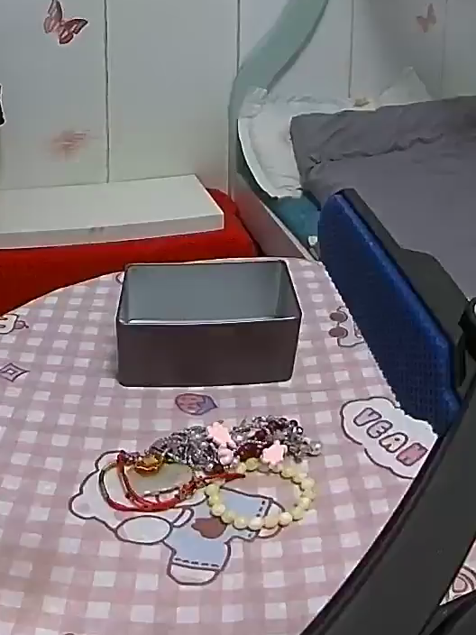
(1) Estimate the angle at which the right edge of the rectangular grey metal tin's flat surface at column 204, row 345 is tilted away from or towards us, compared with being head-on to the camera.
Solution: 3 degrees away
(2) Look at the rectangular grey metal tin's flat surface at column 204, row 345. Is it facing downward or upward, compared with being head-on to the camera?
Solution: down
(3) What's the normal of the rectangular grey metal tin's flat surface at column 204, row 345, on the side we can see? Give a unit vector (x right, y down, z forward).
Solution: (0.10, 0.58, -0.81)
